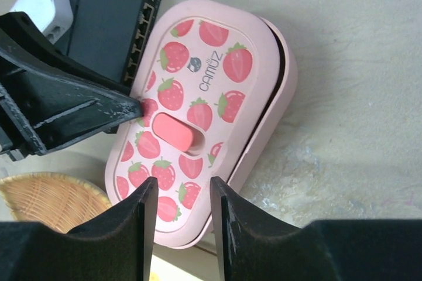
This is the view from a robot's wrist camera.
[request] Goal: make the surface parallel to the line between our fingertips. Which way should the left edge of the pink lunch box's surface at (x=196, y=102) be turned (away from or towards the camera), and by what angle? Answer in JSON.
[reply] {"turn": "towards", "degrees": 26}
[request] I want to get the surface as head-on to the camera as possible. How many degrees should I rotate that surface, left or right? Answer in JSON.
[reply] {"turn": "right", "degrees": 24}
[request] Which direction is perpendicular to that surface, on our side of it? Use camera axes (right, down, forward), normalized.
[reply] (-0.35, 0.09, -0.93)
